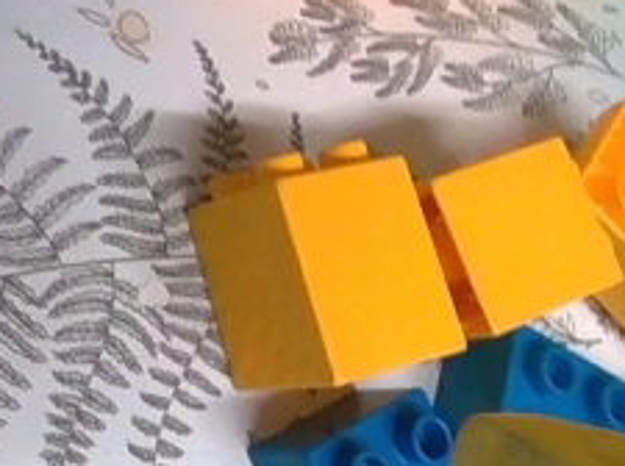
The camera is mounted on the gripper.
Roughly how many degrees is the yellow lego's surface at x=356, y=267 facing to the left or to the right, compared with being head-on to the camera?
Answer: 38 degrees to the right
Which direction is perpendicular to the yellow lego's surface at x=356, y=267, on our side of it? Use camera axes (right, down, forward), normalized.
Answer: [0.58, -0.18, -0.79]
